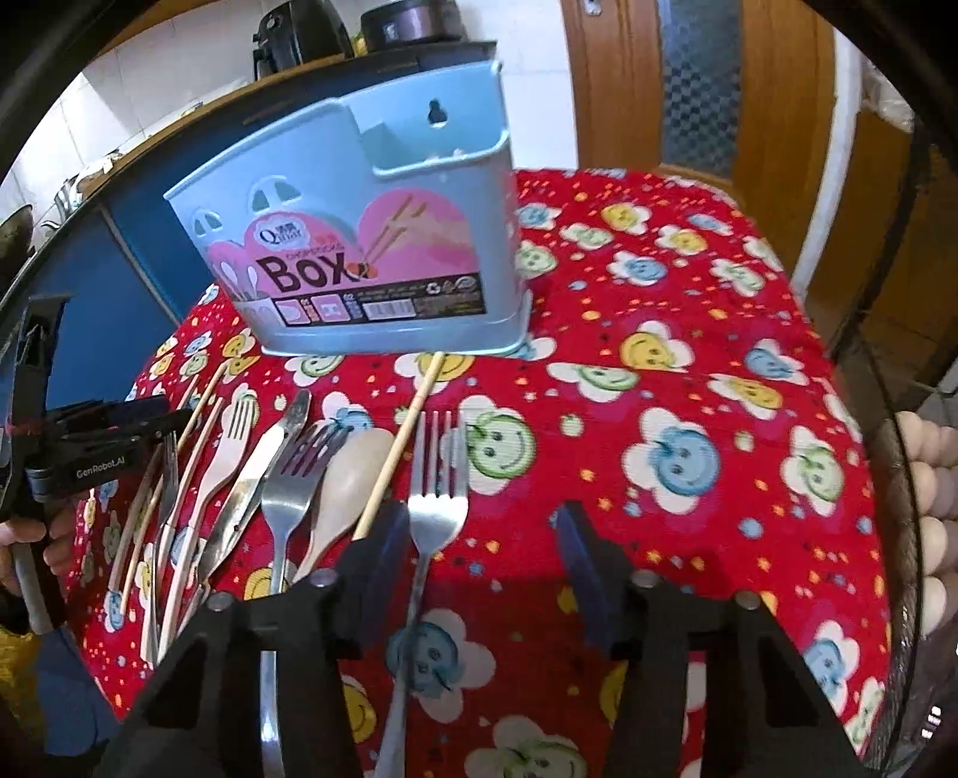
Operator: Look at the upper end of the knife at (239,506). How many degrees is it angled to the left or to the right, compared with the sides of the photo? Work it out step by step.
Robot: Ends: upper (308,390); lower (186,626)
Result: to the right by 27°
